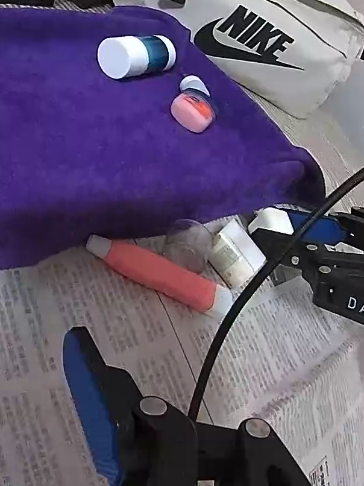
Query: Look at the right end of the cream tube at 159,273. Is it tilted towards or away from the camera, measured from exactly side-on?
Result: Away
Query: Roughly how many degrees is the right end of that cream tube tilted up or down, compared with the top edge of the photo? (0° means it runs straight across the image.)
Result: 26° down
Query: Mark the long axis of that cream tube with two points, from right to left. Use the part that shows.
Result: 229,309 and 88,239
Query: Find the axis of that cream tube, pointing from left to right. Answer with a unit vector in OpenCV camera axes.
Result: (0.86, 0.42, 0.30)
